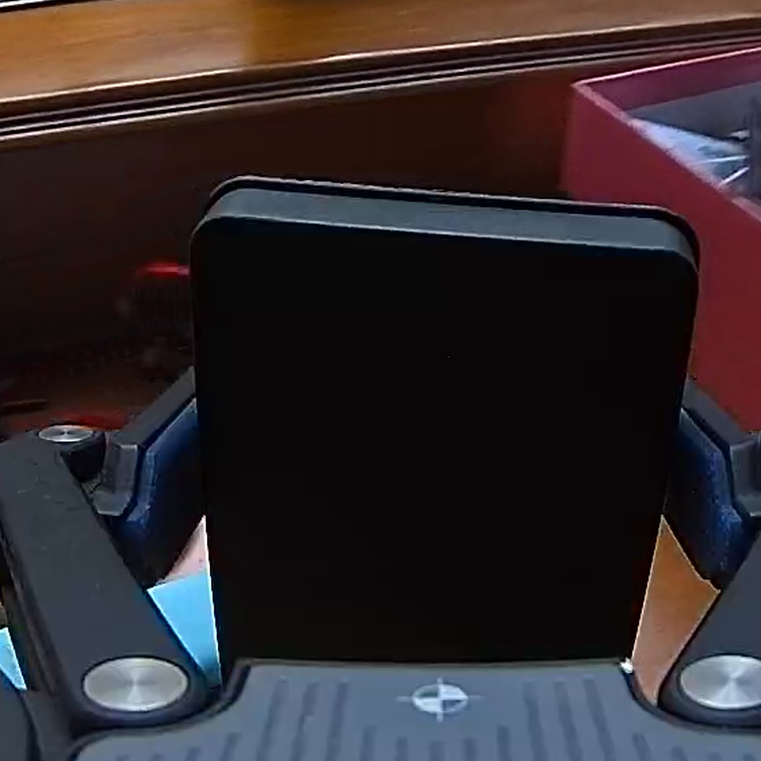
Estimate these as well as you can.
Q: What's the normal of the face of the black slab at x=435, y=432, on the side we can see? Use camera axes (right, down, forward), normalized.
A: x=-0.08, y=0.36, z=-0.93
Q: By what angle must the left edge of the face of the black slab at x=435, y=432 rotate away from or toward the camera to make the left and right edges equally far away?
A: turn it 2° toward the camera
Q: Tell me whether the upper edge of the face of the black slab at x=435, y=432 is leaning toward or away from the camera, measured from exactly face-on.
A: toward the camera
